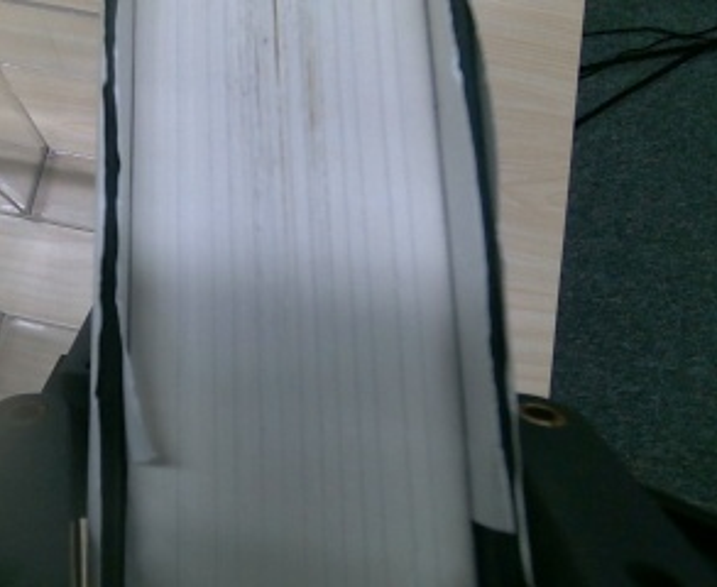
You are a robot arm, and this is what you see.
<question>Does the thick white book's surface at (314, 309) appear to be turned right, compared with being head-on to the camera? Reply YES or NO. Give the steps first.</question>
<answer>Normal (right, down, forward): (0.23, -0.13, -0.96)
Result: YES</answer>
